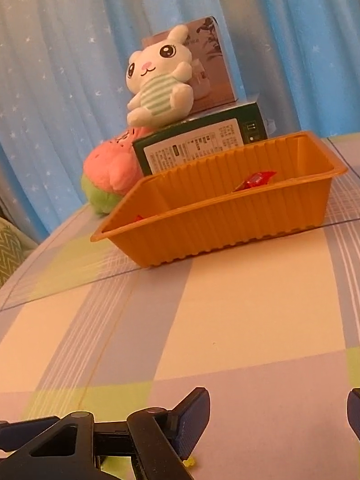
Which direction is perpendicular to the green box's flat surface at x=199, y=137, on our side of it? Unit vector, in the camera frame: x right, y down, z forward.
(-0.23, 0.42, -0.88)

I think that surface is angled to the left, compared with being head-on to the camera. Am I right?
Yes.

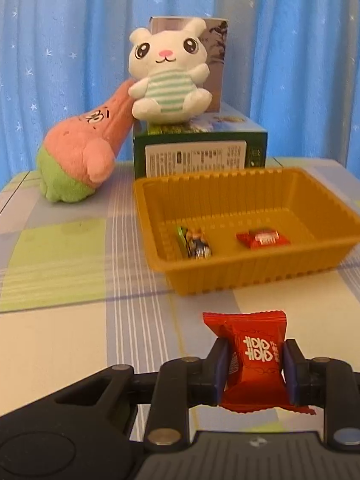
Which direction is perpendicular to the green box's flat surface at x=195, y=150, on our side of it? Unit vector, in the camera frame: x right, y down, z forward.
(0.15, 0.50, -0.85)

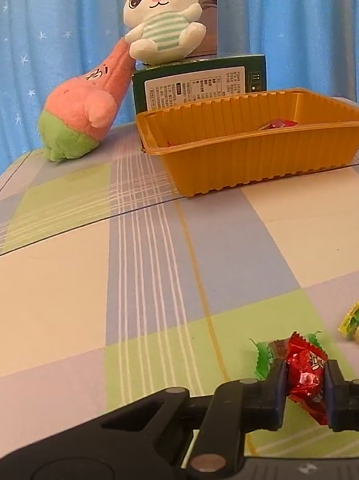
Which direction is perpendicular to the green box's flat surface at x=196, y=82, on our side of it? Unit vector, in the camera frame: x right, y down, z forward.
(0.15, 0.47, -0.87)

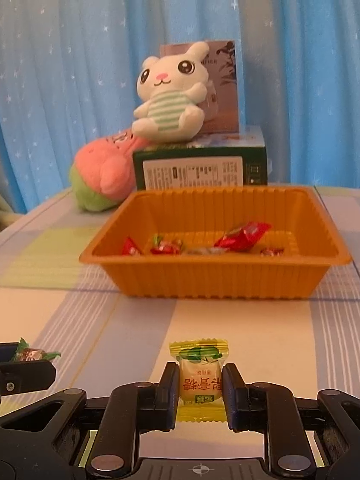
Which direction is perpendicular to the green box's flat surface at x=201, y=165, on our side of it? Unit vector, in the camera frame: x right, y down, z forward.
(-0.21, 0.40, -0.89)

